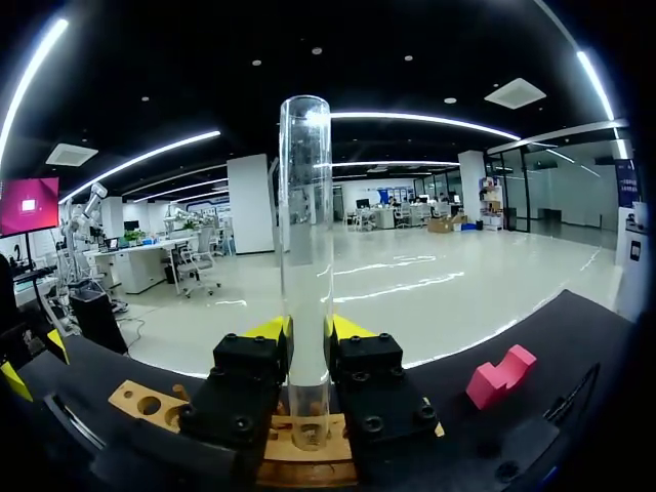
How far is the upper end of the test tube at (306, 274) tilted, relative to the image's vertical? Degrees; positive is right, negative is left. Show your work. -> Ends: upper (305, 95); lower (312, 450)
Result: -1
